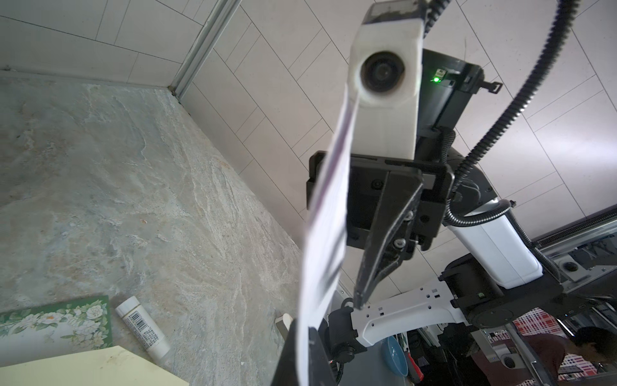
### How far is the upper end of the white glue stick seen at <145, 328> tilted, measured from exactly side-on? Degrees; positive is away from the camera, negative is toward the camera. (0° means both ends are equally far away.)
0

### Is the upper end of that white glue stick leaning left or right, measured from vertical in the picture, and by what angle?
Left by 35°

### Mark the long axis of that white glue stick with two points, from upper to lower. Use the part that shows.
<125, 300> and <164, 357>

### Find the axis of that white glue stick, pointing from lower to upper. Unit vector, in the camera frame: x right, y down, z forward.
x=-0.60, y=-0.80, z=0.02

